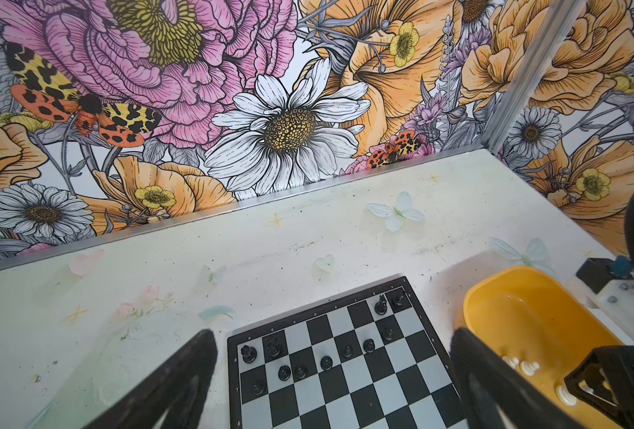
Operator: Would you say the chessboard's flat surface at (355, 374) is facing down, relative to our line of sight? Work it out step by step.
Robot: Normal (right, down, forward): (-0.04, -0.65, -0.76)
Result: No
